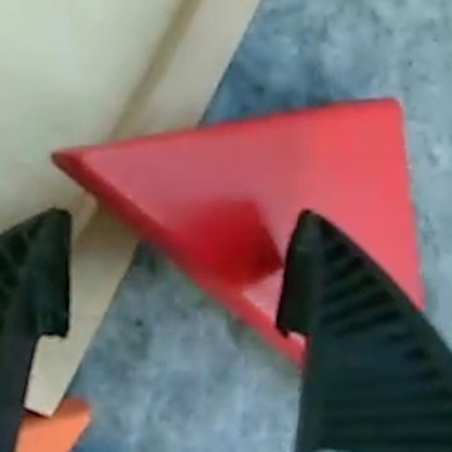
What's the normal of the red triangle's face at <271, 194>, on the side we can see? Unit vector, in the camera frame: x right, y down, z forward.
x=0.59, y=0.07, z=-0.81
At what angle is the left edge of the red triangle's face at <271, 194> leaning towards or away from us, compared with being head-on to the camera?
39° towards
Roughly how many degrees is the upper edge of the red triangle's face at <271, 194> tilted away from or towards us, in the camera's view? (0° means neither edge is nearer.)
3° towards
